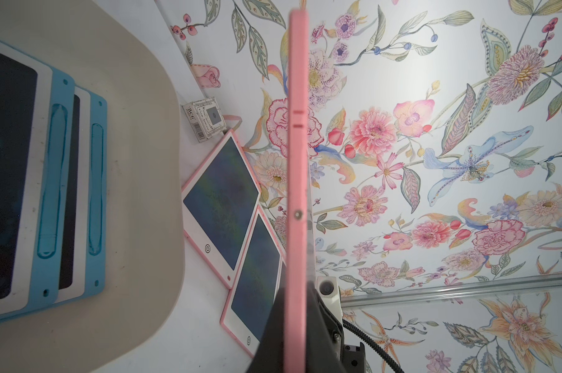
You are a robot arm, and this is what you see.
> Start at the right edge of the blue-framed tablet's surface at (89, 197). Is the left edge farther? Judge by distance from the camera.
No.
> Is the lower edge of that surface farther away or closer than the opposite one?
Closer.
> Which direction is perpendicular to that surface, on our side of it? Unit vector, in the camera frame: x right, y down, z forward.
[0.96, -0.20, -0.17]
